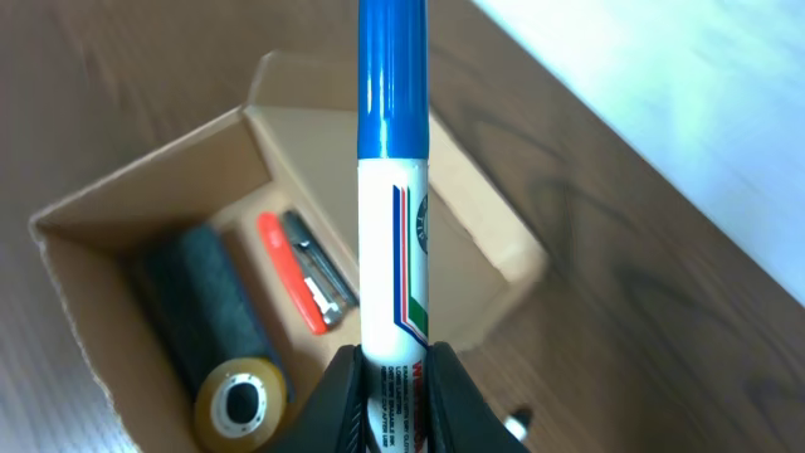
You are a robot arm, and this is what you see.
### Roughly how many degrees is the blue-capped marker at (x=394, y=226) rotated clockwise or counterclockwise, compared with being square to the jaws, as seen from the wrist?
1 deg counterclockwise.

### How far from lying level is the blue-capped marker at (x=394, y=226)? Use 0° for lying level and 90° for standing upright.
20 deg.

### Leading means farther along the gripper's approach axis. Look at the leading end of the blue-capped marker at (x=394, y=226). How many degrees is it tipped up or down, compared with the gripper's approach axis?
67 deg up.

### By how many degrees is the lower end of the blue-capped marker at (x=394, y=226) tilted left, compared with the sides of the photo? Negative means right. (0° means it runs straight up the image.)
-1

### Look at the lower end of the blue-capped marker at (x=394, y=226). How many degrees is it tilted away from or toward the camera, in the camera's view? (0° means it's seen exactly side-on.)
2 deg away.

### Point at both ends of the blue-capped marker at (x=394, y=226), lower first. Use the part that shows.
(x=398, y=452) and (x=390, y=0)

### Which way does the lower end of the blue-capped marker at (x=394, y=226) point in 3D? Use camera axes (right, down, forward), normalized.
x=0.02, y=1.00, z=0.03

